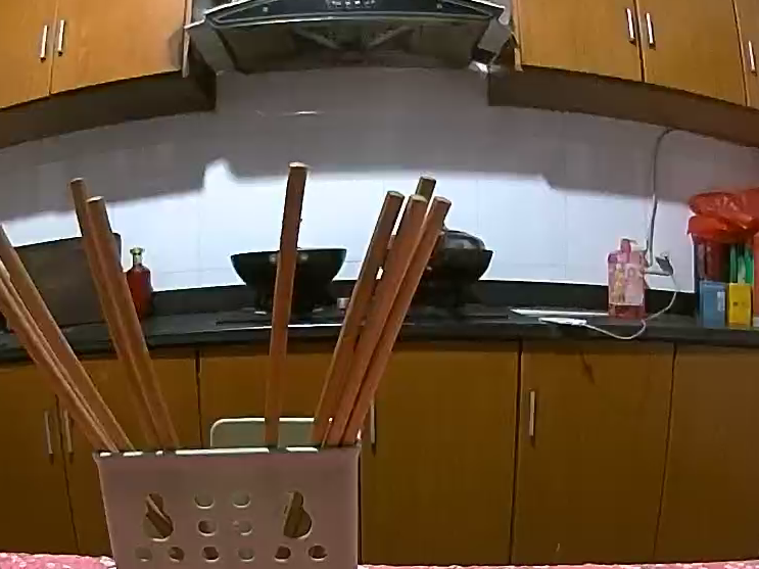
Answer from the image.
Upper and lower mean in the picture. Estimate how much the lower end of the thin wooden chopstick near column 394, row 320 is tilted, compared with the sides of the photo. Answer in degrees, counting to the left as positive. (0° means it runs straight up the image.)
22
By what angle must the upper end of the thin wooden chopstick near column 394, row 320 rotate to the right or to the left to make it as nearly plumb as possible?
Turn it 20 degrees left.
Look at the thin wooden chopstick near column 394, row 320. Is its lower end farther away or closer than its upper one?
Farther away.
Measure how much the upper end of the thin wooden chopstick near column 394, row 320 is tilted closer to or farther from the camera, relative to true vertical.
21 degrees closer.
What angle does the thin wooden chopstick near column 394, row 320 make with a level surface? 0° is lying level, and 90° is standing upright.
62 degrees.
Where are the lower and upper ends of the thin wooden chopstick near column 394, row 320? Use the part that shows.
column 346, row 444 and column 444, row 198
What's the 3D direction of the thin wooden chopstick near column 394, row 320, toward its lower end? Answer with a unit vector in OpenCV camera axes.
(-0.32, 0.88, 0.35)
